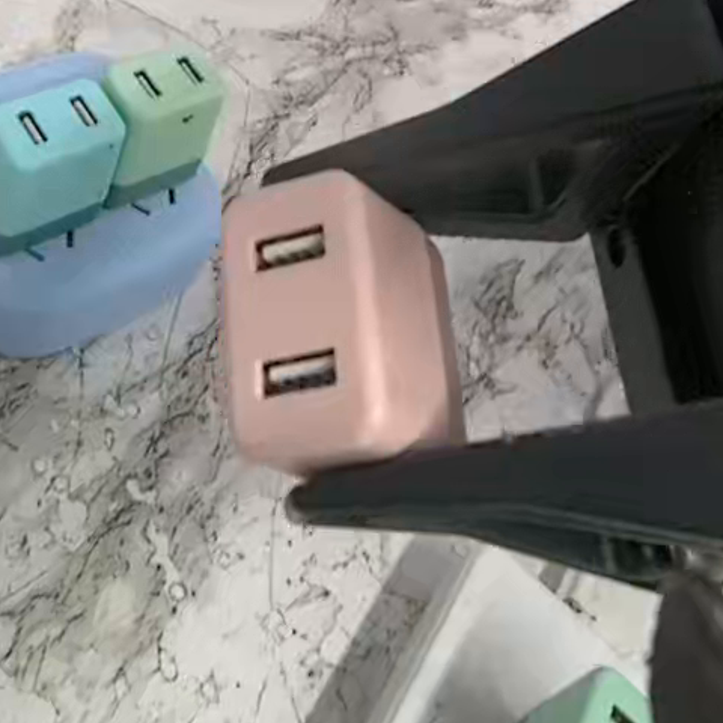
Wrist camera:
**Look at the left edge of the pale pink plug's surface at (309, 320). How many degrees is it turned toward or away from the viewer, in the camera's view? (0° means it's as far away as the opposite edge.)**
away from the viewer by 22°

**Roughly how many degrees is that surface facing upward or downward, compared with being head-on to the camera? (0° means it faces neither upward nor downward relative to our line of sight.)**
upward by 12°

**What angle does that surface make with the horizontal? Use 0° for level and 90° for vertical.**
46°

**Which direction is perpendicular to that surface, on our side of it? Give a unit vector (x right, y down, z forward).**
x=-0.32, y=-0.15, z=-0.93

